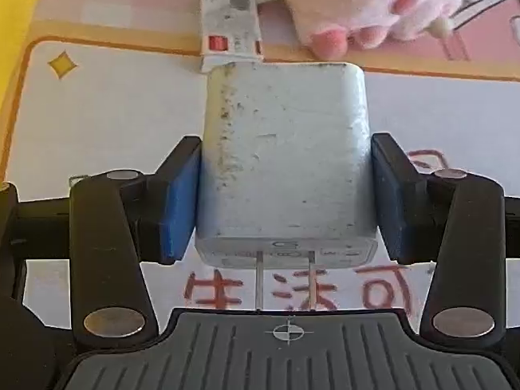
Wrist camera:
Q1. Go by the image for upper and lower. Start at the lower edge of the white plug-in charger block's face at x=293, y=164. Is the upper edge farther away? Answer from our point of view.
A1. Yes

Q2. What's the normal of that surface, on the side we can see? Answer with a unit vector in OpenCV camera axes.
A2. x=-0.04, y=-0.33, z=-0.94

